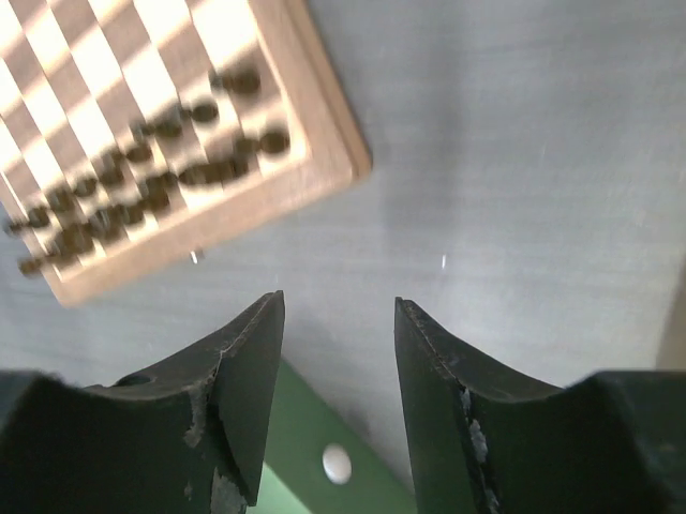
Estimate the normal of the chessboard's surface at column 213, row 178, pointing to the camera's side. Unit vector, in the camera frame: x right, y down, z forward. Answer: (-0.37, 0.30, -0.88)
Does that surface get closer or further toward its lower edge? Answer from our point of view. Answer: further
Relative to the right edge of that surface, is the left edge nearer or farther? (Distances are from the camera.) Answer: farther
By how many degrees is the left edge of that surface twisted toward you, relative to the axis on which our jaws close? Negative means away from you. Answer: -21
